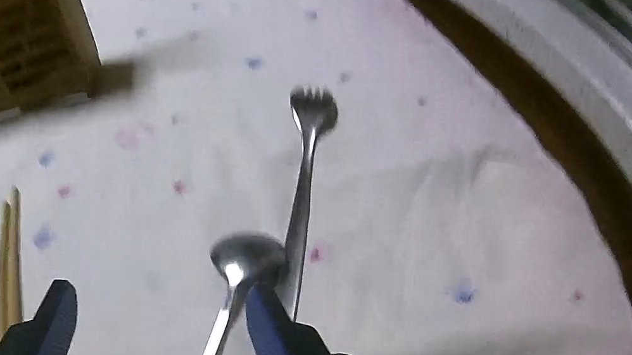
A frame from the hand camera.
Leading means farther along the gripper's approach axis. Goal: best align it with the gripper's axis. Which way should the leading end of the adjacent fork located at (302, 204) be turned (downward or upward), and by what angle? Turn it 38° down
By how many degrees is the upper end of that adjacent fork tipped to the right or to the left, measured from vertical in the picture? 8° right
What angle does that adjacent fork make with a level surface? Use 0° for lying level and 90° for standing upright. 0°
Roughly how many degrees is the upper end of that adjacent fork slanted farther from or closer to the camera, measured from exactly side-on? 42° farther
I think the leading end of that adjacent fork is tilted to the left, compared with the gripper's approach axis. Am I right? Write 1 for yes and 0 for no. 0
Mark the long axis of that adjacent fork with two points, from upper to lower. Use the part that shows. (314, 88) and (282, 318)
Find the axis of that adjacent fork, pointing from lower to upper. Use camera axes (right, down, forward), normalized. (0.07, -0.74, 0.67)
